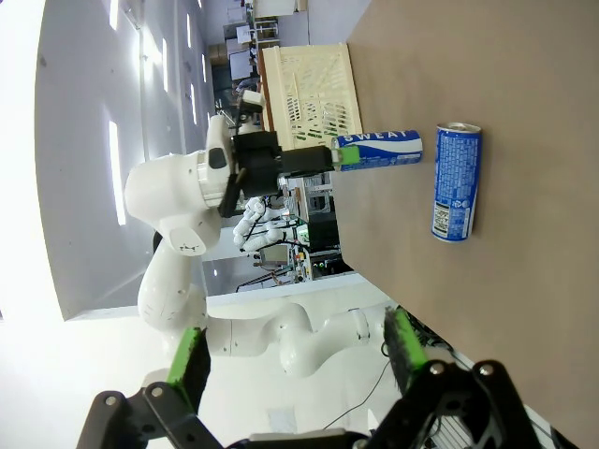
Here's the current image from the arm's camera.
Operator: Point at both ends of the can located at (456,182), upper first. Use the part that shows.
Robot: (460,122) and (448,241)
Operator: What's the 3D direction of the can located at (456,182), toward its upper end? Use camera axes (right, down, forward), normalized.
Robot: [-0.06, -0.90, -0.42]
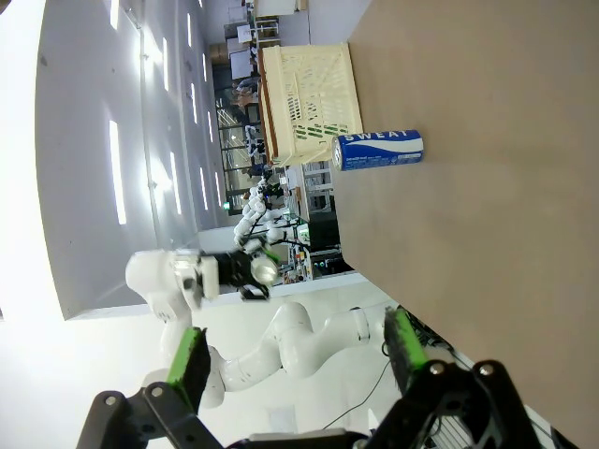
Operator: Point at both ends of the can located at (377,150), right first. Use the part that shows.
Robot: (423,145) and (332,155)
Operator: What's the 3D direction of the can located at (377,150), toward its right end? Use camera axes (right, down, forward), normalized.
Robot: [0.99, -0.16, 0.06]
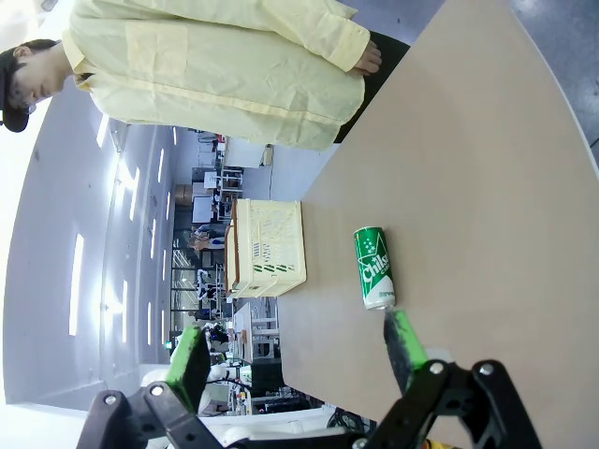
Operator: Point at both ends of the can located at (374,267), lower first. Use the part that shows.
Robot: (382,308) and (365,227)
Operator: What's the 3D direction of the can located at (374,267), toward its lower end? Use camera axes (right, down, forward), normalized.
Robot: [0.14, 0.92, -0.36]
